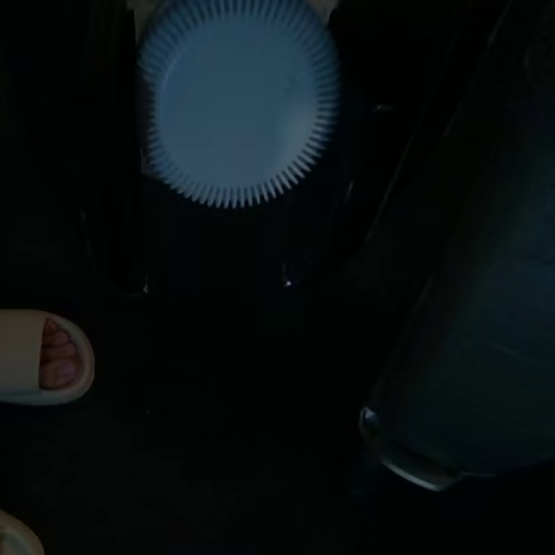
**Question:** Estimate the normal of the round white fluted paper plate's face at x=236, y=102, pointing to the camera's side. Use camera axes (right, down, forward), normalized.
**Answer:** x=0.09, y=0.50, z=-0.86

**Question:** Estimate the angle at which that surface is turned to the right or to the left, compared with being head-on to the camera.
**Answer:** 2 degrees right.

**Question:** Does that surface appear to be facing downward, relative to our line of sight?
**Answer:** Yep.

